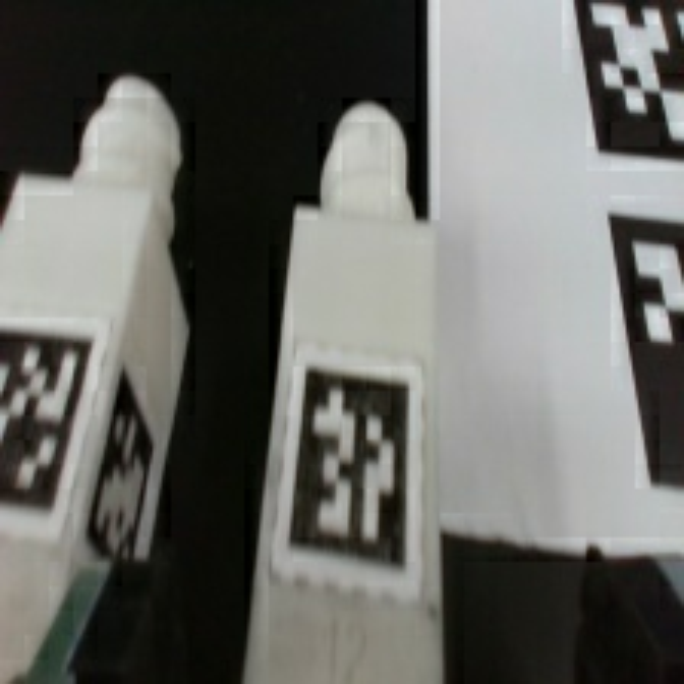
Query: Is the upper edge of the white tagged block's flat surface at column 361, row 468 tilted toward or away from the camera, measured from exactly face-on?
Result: away from the camera
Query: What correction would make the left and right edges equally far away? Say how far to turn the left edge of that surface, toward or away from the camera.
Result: turn it 2° away from the camera
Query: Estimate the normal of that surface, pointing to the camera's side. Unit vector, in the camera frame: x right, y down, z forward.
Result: [-0.01, -0.55, -0.83]
